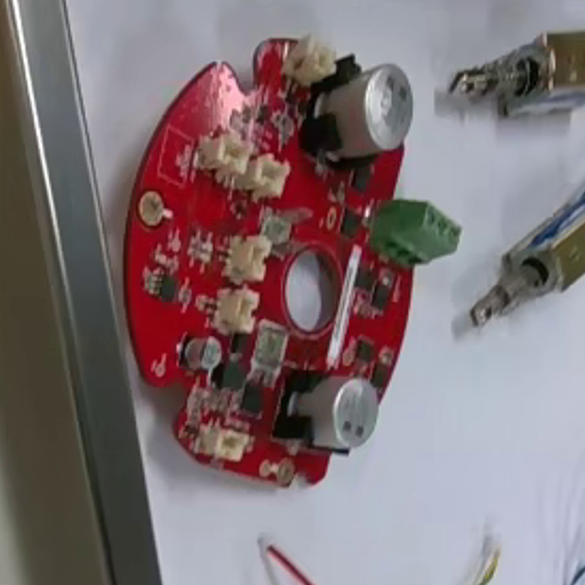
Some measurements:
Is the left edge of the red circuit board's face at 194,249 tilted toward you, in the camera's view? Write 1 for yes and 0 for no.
1
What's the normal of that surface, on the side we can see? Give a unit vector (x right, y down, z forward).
[0.63, -0.06, -0.77]
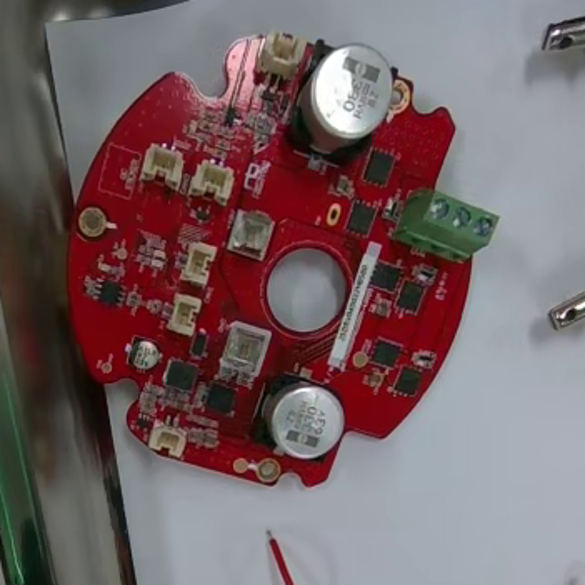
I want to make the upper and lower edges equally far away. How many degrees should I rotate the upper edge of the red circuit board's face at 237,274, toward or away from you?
Turn it 3° toward me.
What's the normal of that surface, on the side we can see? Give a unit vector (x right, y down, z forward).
[0.21, -0.03, -0.98]
